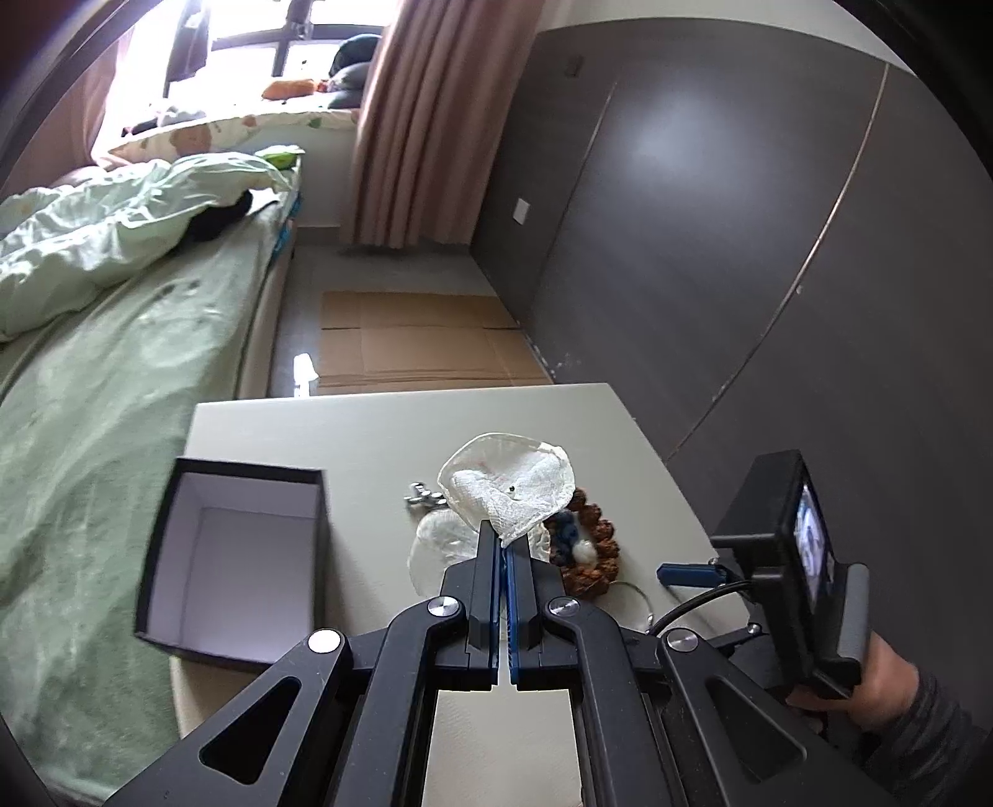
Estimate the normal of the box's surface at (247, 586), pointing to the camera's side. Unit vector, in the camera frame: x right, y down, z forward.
x=0.27, y=-0.69, z=-0.67
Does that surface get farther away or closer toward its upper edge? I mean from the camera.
Farther away
